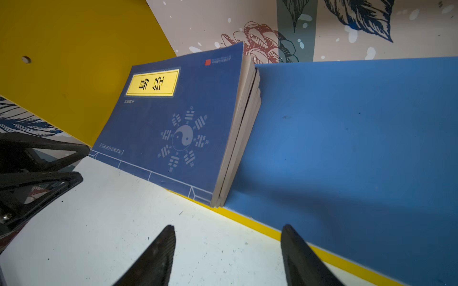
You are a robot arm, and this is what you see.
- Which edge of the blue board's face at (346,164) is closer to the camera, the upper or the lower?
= The lower edge
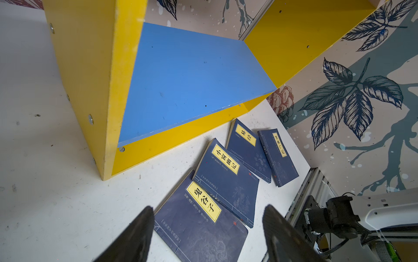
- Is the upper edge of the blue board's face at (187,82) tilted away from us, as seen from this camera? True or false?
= True
